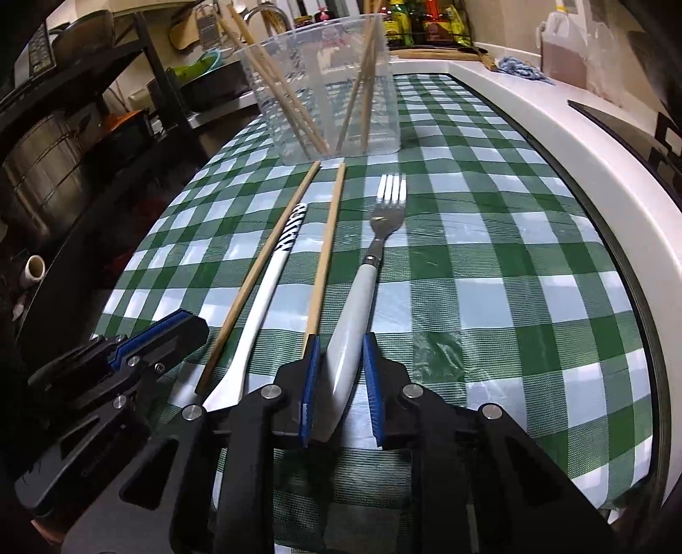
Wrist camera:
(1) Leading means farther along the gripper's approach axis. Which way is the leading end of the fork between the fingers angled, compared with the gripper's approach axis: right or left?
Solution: right
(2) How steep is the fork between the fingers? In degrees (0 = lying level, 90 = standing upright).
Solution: 4°
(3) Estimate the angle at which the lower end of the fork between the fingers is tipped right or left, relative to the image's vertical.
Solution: 18° left
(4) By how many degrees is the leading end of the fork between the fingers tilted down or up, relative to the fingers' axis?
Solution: 38° up
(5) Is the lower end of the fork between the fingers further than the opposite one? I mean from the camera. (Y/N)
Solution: N
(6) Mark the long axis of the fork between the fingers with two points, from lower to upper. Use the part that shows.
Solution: (315, 439) and (399, 173)
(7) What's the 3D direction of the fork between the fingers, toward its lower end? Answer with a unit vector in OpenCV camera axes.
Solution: [-0.30, 0.75, -0.59]
